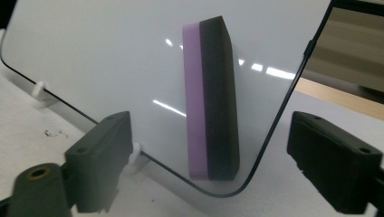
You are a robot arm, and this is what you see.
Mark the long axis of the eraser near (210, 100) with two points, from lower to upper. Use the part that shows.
(214, 180) and (206, 18)
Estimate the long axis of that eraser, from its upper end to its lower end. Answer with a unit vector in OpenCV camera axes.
[0.04, 0.99, -0.13]
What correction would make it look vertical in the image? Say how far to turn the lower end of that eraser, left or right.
turn it left by 3°
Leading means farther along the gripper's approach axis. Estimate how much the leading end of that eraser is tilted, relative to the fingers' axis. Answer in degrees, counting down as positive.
-65
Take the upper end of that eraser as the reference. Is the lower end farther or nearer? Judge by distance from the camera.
nearer
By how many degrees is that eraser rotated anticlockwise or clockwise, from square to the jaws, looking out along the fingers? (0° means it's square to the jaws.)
anticlockwise by 3°
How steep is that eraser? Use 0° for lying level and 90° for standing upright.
41°
